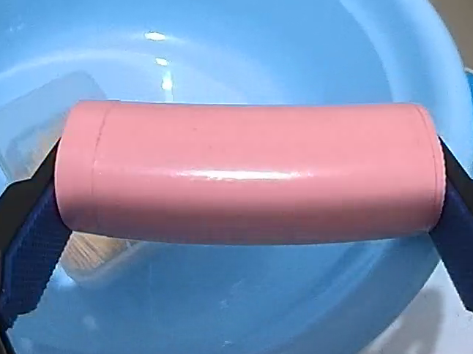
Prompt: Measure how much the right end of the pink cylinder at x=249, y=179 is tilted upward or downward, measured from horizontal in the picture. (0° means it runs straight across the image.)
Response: 0°.

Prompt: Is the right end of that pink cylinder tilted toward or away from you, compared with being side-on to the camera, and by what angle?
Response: Away from me by 2°.

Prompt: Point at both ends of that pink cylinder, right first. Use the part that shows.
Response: x=444, y=167 and x=55, y=168

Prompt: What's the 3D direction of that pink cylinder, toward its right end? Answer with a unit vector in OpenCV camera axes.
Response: (1.00, 0.00, 0.01)

